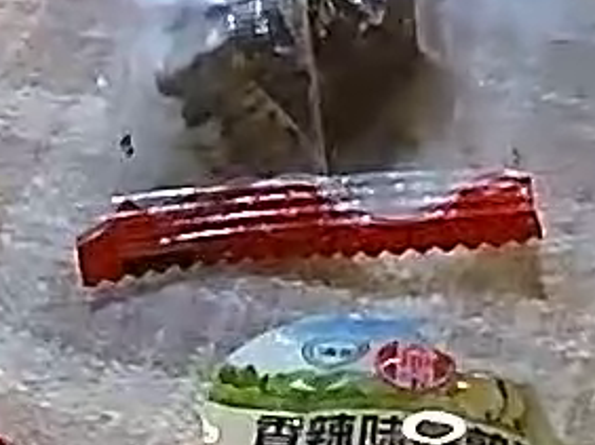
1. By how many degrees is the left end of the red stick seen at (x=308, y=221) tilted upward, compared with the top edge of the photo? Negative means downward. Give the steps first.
Ends: left (x=74, y=238); right (x=542, y=206)
Result: -4
